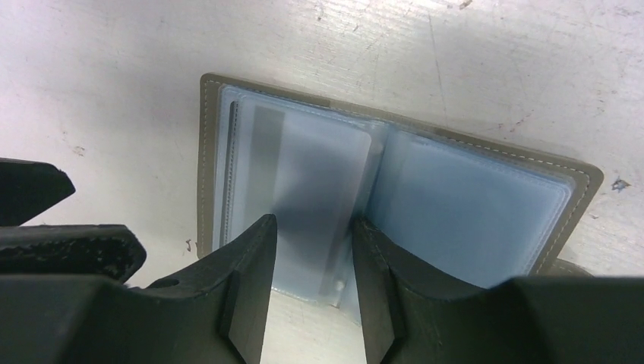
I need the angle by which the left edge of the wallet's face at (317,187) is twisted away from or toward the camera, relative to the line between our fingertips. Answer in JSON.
{"direction": "away", "degrees": 21}

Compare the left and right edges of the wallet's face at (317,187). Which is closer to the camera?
The right edge.

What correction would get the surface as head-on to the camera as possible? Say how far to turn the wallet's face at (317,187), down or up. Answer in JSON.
{"turn": "up", "degrees": 24}

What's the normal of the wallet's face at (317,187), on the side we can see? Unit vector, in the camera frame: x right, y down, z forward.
[-0.35, 0.36, -0.87]

